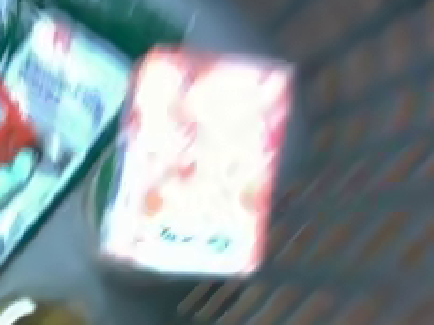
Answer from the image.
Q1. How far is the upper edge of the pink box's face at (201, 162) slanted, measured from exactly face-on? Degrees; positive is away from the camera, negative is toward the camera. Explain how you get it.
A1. Normal (right, down, forward): [0.29, -0.08, -0.95]
Result: 5

